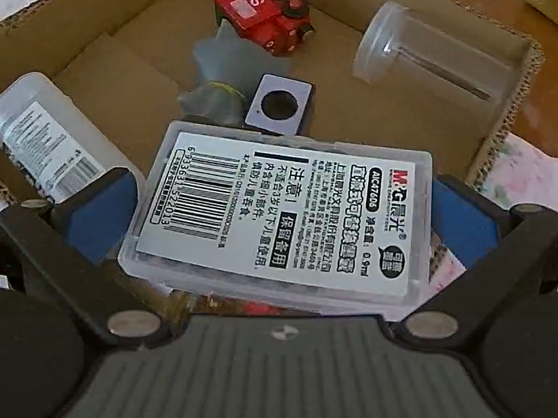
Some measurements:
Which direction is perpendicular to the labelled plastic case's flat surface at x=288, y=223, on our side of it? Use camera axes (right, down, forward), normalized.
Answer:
x=0.01, y=-0.43, z=-0.90
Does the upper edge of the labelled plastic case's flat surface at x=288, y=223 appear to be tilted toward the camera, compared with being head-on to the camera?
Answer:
No
